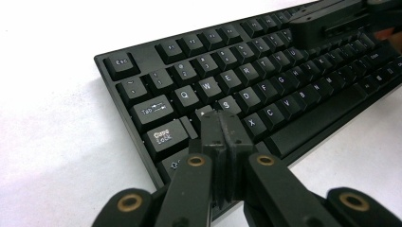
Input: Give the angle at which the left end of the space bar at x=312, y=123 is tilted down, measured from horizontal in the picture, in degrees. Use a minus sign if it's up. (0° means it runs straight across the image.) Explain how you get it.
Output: Ends: left x=270, y=150; right x=362, y=90
Result: 33
